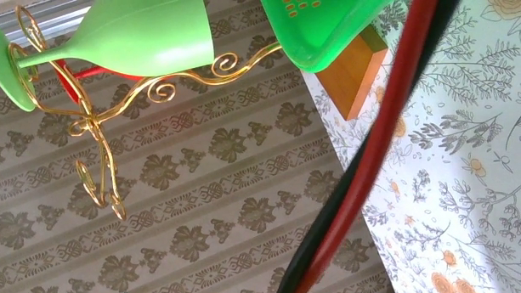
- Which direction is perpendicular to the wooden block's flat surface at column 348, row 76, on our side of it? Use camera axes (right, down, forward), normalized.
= x=-0.90, y=0.37, z=-0.22
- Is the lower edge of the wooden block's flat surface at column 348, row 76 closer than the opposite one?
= no
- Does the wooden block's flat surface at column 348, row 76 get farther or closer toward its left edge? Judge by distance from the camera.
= farther
